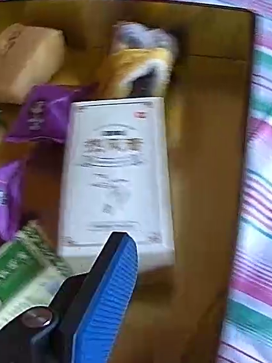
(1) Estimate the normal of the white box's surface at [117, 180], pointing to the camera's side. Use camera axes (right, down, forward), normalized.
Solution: x=-0.12, y=-0.53, z=-0.84
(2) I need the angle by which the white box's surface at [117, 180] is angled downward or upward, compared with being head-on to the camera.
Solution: up by 32 deg
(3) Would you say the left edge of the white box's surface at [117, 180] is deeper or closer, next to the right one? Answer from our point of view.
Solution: deeper
